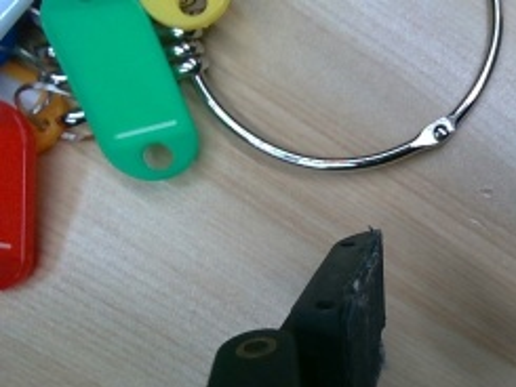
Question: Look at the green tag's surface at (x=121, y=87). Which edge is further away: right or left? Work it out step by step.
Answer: Normal (right, down, forward): (-0.09, -0.03, -1.00)
Result: Left.

